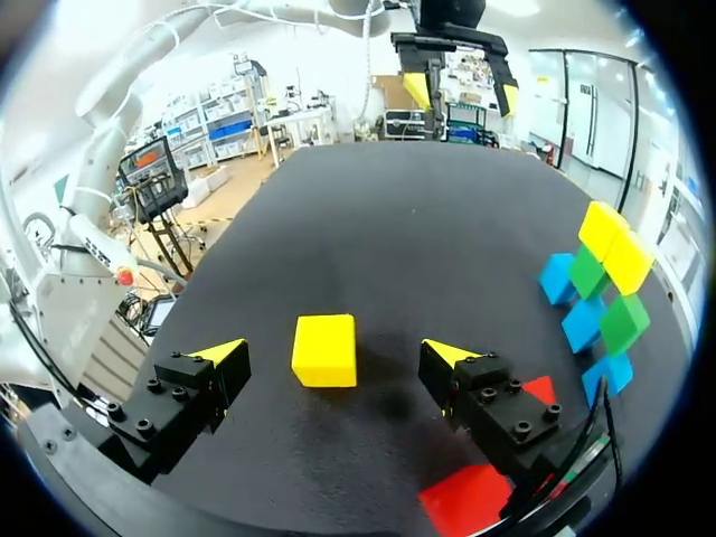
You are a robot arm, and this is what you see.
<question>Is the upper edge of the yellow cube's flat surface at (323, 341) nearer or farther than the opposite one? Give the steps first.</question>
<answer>Normal (right, down, forward): [-0.05, -0.72, -0.69]
Result: Farther.</answer>
